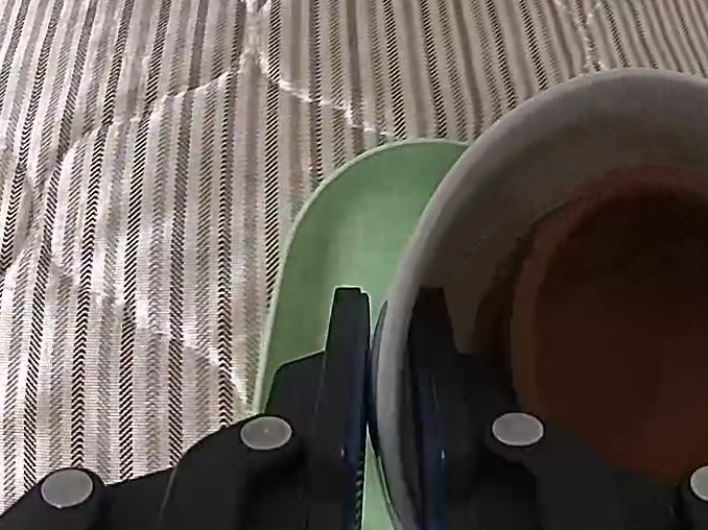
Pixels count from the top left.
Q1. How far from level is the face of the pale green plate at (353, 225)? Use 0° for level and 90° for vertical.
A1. 4 degrees.

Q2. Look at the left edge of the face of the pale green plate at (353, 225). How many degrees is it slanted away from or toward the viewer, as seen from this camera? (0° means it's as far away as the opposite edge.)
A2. 7 degrees toward.

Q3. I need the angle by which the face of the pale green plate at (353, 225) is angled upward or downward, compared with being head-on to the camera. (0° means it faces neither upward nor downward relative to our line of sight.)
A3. 18 degrees up.

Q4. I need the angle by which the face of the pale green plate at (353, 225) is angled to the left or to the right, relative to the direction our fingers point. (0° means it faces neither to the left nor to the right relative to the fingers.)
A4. 11 degrees right.

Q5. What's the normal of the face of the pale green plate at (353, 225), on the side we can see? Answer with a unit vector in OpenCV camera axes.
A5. [0.12, -0.26, -0.96]

